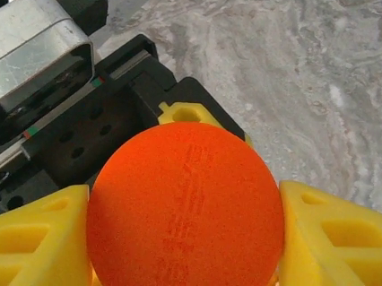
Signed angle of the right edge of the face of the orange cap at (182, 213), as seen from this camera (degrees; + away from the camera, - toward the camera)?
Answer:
-1
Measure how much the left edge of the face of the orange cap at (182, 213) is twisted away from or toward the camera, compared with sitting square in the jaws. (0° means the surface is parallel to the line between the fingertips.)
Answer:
1 deg away from the camera
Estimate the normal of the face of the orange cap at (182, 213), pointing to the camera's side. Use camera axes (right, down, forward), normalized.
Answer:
(0.00, -0.26, -0.97)
